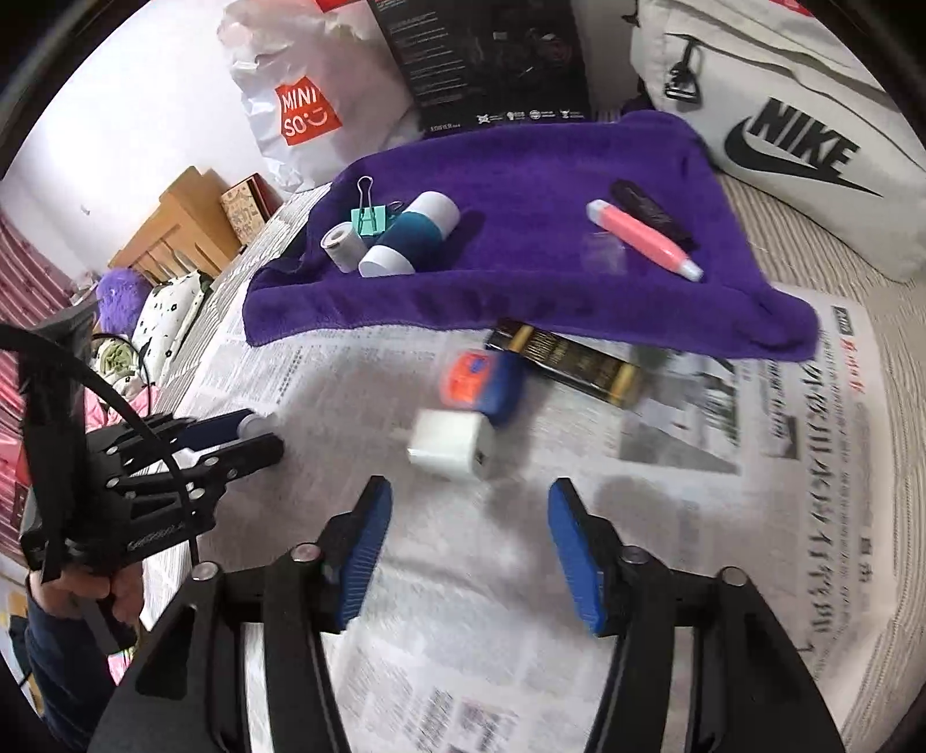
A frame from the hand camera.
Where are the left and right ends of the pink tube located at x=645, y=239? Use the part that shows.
x=587, y=205 and x=700, y=279
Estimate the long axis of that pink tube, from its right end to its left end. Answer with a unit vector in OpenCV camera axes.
(-0.48, -0.66, 0.57)
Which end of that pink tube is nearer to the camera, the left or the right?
right
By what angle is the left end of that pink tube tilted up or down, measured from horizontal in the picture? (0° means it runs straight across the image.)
33° up
